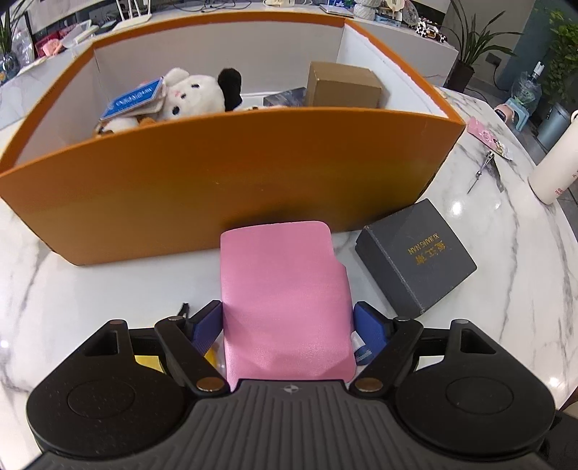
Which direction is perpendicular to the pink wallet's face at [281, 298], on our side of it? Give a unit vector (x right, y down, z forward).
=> (-0.02, -0.56, -0.83)
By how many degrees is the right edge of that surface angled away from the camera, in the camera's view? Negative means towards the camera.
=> -3
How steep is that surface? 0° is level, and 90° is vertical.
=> 7°.
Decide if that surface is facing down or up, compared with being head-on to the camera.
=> Up.
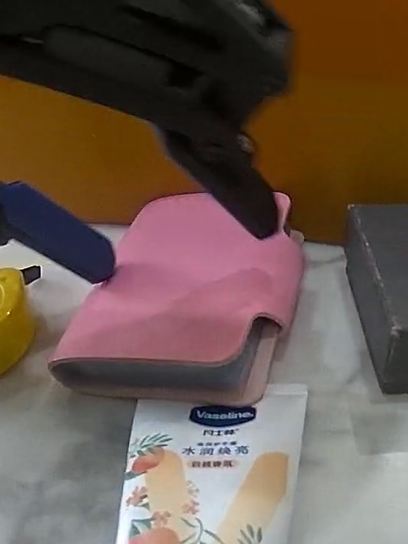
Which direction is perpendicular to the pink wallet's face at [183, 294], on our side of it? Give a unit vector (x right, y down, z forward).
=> (-0.19, -0.79, -0.58)
